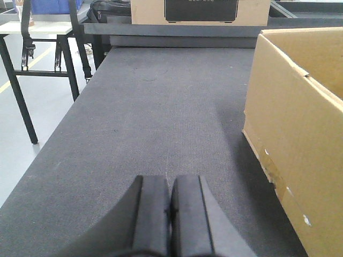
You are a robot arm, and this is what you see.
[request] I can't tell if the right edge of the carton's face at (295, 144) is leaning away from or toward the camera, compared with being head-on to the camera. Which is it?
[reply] Toward
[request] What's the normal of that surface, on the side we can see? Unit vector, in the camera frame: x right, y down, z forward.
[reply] (-1.00, 0.07, -0.04)
